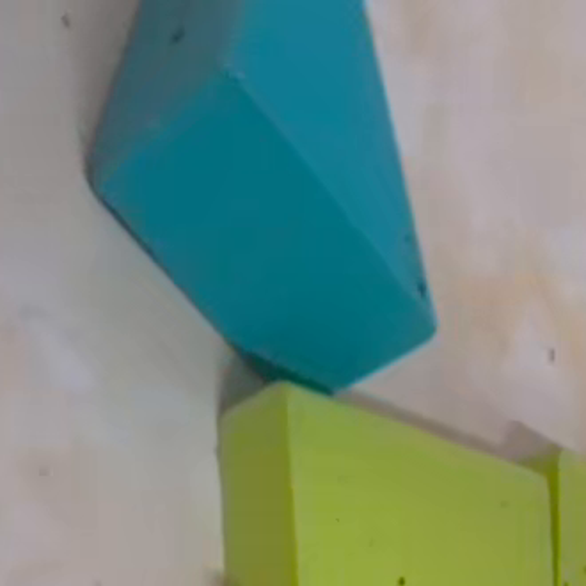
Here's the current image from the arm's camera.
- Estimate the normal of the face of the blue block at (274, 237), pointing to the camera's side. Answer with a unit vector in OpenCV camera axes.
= (-0.25, 0.68, -0.69)
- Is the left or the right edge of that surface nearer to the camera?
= Right
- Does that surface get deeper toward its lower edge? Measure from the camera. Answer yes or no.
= Yes
